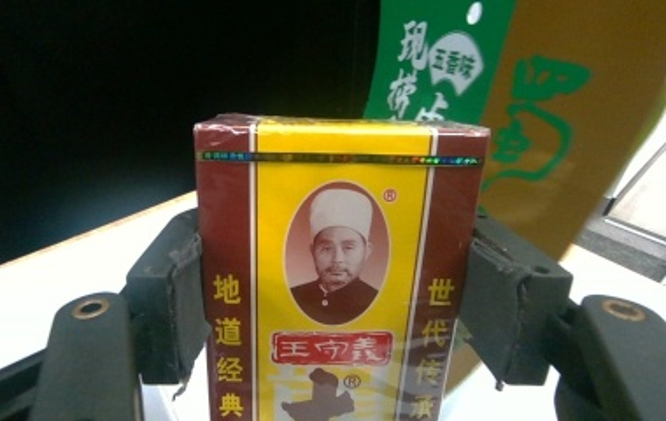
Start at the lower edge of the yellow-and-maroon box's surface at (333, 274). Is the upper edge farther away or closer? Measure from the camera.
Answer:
Closer.
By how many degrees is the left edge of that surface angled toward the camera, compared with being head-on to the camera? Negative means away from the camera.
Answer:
7
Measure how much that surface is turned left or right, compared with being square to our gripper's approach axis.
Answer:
0°.
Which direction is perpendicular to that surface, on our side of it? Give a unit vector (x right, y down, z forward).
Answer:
(0.11, 0.27, -0.96)
